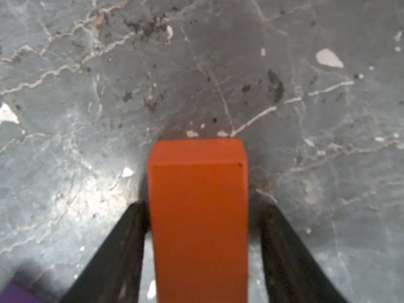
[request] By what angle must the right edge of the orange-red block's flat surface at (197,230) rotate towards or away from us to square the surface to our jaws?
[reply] Turn it away from us by 2°
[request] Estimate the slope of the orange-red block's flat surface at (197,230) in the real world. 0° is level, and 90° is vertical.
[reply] 2°
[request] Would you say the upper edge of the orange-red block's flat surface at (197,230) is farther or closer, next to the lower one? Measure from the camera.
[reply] Closer
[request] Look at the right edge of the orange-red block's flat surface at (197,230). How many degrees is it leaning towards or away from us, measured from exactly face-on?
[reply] Towards by 3°
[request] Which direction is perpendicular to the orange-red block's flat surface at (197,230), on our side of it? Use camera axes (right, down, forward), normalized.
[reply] x=-0.04, y=0.41, z=-0.91
